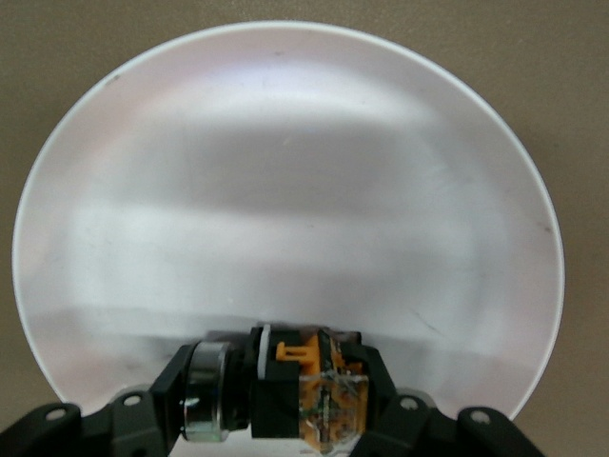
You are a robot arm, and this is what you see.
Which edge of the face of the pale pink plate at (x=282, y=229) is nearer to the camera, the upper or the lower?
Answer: upper
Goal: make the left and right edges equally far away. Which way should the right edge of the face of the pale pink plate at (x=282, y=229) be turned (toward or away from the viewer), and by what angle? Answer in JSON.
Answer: {"turn": "away", "degrees": 7}
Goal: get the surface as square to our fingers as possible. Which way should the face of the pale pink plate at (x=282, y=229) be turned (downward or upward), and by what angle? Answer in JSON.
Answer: {"turn": "up", "degrees": 13}
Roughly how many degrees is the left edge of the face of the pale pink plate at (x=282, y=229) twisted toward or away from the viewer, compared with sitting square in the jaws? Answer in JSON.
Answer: {"direction": "away", "degrees": 3}
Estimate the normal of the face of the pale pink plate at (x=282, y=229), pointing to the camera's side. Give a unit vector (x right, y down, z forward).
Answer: (-0.05, 0.33, -0.94)
